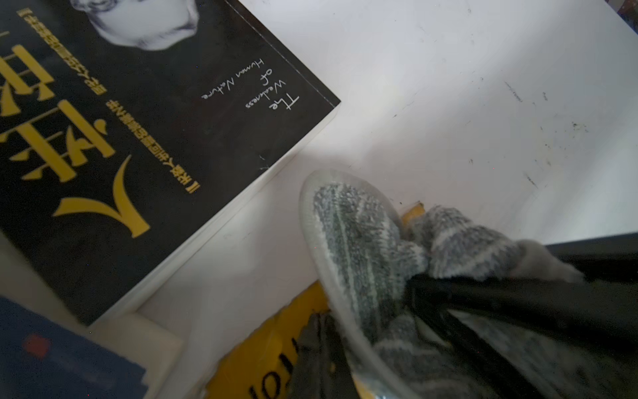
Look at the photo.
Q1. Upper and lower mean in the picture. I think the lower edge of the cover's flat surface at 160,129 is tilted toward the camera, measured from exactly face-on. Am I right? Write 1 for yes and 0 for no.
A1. 1

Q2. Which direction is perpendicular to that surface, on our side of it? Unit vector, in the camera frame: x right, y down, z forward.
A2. x=0.24, y=-0.29, z=-0.93

